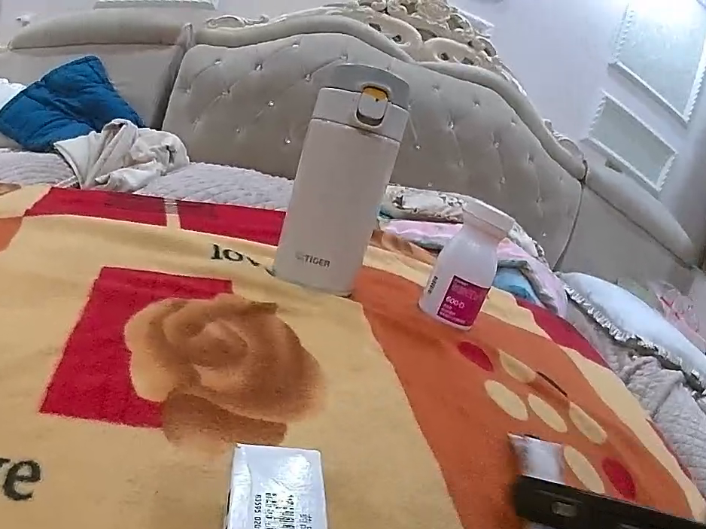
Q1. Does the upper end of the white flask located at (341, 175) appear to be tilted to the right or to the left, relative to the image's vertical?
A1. To the right.

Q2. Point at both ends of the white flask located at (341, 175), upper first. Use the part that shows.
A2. (376, 66) and (307, 287)

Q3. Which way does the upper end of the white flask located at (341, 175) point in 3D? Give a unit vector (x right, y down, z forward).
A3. x=0.31, y=-0.90, z=-0.29

